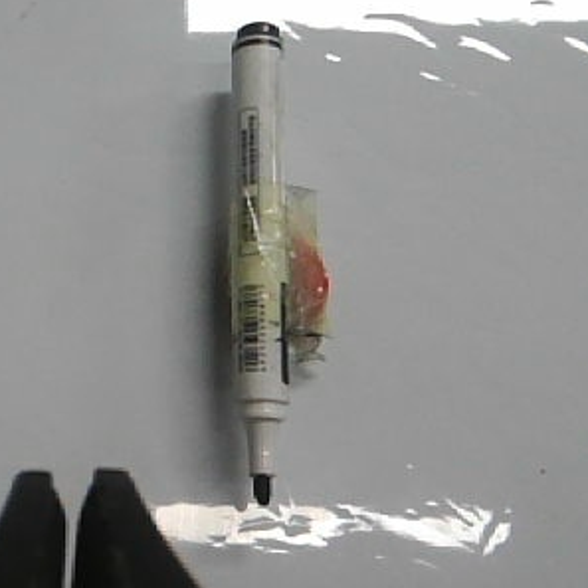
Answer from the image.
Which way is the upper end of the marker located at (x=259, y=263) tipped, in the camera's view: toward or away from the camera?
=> Away
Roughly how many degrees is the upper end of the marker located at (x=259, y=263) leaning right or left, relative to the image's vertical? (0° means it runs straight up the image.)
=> Left by 2°
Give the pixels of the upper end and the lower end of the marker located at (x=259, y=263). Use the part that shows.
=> (x=252, y=23) and (x=267, y=504)
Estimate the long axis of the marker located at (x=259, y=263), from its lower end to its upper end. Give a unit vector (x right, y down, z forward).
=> [-0.03, -0.98, 0.22]
